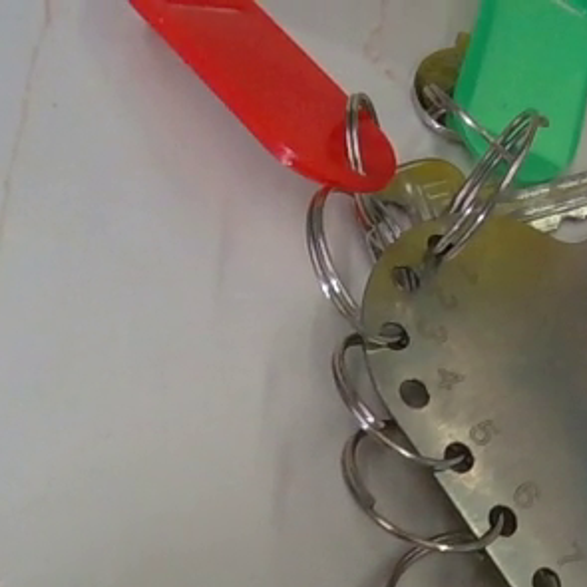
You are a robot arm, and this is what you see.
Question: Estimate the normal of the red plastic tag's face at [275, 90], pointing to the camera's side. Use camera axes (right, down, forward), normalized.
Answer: [0.33, -0.58, -0.74]

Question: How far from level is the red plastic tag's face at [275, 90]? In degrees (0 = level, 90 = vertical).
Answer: 17 deg

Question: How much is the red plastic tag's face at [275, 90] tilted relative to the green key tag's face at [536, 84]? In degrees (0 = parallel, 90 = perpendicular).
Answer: 14 deg

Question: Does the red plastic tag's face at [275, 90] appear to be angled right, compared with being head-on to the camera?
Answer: Yep

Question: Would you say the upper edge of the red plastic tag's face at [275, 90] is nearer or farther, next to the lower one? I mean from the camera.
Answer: Farther

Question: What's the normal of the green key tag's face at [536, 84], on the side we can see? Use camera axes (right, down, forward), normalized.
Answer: [0.25, -0.41, -0.88]

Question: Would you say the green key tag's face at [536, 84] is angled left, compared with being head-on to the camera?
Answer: Nope

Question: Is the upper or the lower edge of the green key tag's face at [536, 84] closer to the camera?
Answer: The lower edge

